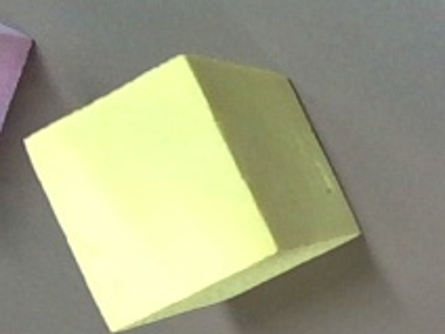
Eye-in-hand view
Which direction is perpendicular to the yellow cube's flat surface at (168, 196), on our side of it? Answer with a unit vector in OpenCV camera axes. x=-0.53, y=0.02, z=-0.85
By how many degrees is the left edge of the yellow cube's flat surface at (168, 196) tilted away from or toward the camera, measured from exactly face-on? 35 deg away from the camera.
